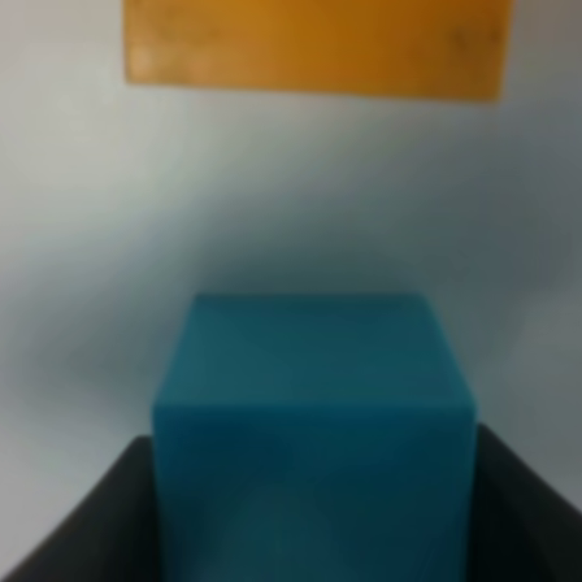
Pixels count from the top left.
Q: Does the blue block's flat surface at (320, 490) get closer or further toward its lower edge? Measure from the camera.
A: Further.
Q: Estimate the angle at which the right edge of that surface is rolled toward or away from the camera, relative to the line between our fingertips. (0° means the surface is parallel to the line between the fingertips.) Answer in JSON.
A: {"direction": "none", "degrees": 0}
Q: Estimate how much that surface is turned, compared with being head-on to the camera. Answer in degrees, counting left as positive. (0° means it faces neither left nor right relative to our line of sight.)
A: -3
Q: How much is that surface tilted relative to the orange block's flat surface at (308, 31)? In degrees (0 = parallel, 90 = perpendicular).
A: 2°.
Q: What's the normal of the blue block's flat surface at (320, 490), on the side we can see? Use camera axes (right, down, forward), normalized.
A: [0.02, 0.28, -0.96]
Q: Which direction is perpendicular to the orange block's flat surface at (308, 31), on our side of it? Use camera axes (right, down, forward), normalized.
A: [0.00, 0.30, -0.96]
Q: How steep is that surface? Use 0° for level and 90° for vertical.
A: 0°.
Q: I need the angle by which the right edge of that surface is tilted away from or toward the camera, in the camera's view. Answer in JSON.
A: {"direction": "away", "degrees": 1}
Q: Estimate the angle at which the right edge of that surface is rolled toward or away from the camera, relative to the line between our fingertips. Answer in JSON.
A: {"direction": "toward", "degrees": 2}
